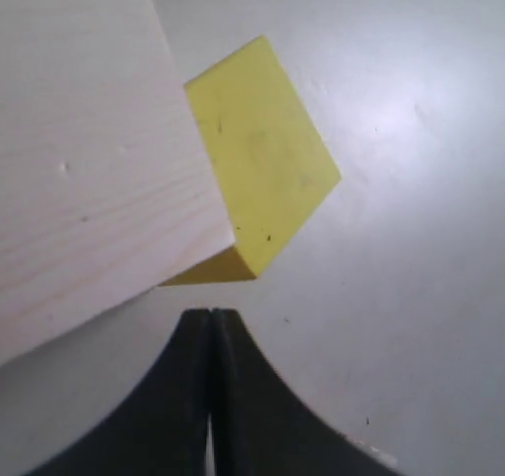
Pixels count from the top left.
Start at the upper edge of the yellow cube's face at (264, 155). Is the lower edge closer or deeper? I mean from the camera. Closer
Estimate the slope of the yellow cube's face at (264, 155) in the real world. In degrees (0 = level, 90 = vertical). 0 degrees
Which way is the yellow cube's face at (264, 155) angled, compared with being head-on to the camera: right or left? Right
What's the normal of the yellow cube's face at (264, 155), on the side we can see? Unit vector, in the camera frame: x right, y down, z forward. (0.67, -0.11, -0.73)
